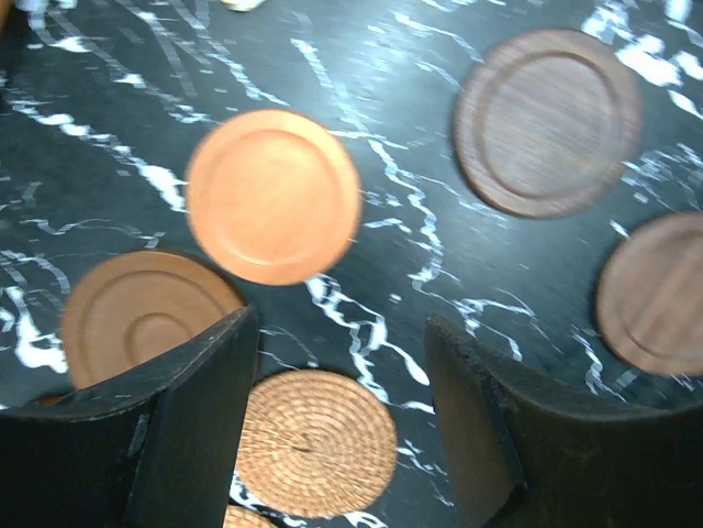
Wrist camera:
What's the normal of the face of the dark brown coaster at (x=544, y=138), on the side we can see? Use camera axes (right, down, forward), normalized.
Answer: [-0.02, 0.18, -0.98]
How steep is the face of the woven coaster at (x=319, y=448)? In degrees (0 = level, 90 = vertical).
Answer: 1 deg
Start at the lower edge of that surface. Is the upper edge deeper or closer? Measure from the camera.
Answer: closer
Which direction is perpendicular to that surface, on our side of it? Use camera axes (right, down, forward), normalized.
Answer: [-0.01, 0.20, -0.98]
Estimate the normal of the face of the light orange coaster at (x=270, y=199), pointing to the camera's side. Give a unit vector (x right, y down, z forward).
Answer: [-0.01, 0.20, -0.98]
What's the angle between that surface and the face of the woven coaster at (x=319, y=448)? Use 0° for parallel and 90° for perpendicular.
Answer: 0 deg
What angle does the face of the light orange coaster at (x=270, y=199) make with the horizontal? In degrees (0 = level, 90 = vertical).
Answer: 1 deg
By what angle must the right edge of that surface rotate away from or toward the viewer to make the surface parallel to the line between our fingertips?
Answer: turn it 1 deg away from the viewer
